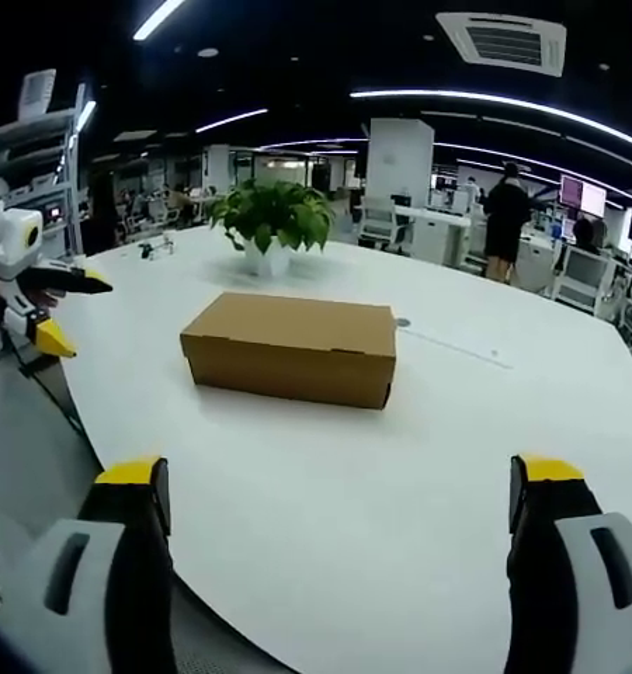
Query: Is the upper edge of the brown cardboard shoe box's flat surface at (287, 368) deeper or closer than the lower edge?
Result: closer
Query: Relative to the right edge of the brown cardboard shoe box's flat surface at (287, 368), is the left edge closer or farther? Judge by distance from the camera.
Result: farther
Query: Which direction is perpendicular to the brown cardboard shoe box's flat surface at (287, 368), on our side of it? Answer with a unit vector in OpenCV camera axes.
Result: x=-0.17, y=0.51, z=-0.84
